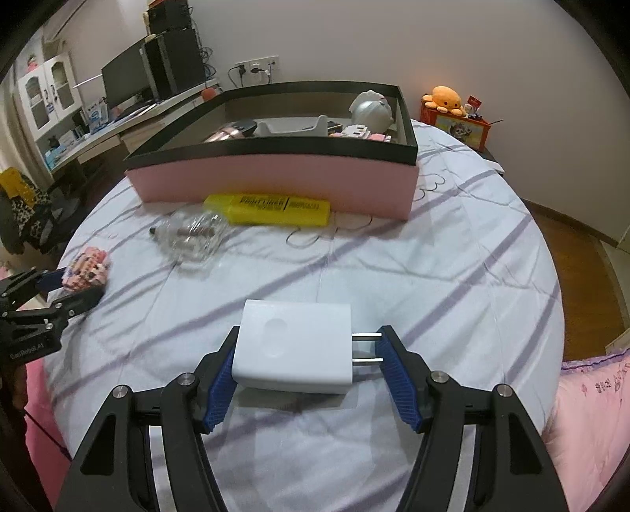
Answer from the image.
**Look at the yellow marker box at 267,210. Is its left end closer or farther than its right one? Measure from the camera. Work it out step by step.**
Ends: left 203,206; right 330,217
Axis, right to left (right, down, forward): x=-0.98, y=-0.14, z=0.14
Result: farther

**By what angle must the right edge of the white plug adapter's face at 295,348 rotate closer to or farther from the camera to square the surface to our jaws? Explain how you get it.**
Normal (right, down, forward): x=0.03, y=-0.66, z=-0.75
Line between the fingertips: x=1.00, y=0.00, z=0.02
Result: 0 deg

